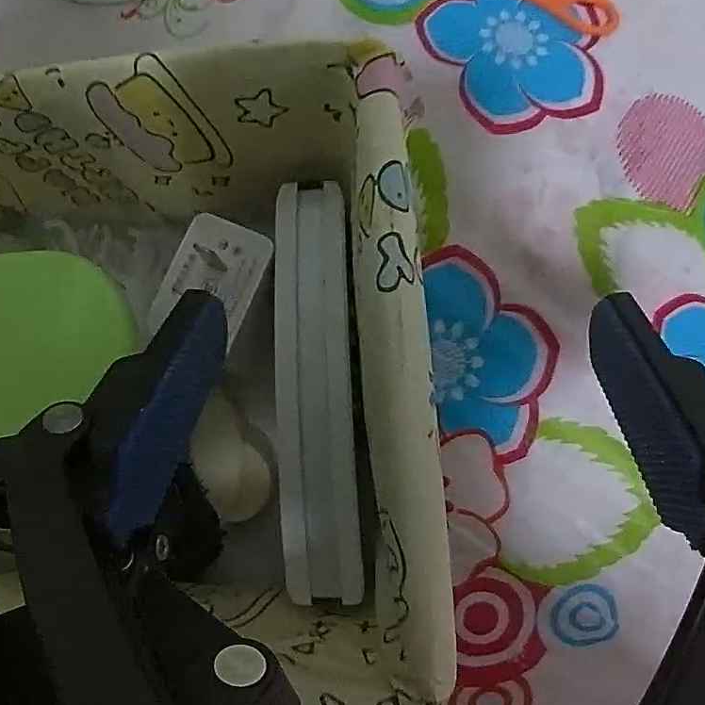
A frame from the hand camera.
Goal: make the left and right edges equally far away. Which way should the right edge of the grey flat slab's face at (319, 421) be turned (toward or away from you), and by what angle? turn it 9 degrees away from me
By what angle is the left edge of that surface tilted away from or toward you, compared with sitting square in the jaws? 1 degree away from me
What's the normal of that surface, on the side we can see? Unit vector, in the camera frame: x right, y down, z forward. x=-0.10, y=-0.15, z=-0.98
